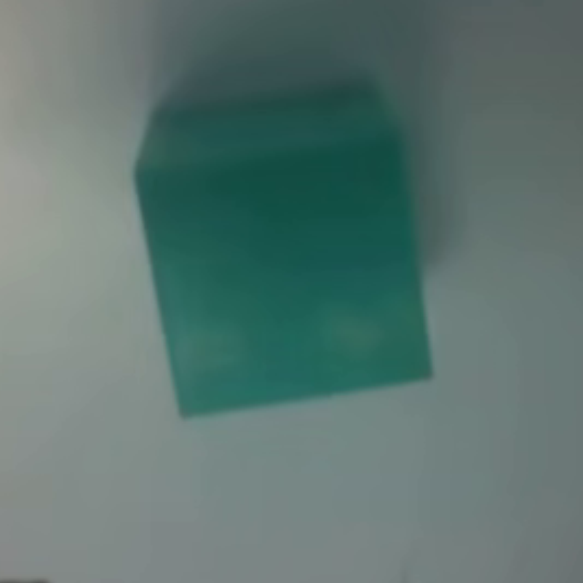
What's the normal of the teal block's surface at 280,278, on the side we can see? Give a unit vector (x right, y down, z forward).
[0.05, 0.27, -0.96]
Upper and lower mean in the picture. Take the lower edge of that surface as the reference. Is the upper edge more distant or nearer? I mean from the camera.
nearer
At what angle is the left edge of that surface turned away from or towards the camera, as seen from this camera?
2 degrees towards
